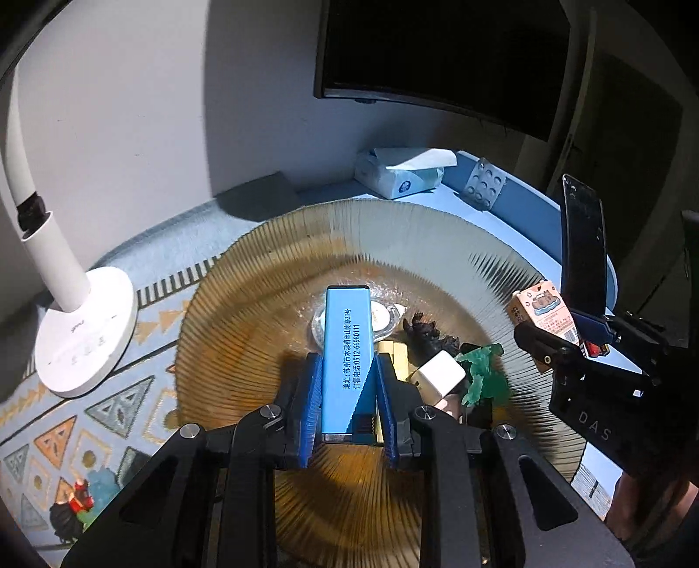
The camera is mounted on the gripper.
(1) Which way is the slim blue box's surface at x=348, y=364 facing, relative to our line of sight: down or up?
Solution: Up.
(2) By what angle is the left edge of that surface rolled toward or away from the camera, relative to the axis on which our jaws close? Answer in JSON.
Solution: {"direction": "toward", "degrees": 1}
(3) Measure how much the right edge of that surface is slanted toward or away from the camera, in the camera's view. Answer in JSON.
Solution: {"direction": "away", "degrees": 3}
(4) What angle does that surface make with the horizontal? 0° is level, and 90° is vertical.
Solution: 6°.
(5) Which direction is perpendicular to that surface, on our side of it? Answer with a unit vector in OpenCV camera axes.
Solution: [0.04, -0.62, -0.78]
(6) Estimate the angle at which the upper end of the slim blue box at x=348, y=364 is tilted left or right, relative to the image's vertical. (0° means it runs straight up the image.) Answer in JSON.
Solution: {"direction": "right", "degrees": 2}
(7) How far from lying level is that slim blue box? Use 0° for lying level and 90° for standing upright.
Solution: 5°.
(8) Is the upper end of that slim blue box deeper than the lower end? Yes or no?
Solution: Yes.
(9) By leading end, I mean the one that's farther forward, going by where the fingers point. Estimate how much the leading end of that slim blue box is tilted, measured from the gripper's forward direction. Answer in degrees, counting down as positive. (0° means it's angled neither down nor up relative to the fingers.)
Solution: -38
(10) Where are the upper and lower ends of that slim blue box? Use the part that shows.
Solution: x=350, y=285 and x=345, y=443
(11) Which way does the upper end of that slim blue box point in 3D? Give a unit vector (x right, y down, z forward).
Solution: [0.02, -0.78, 0.62]
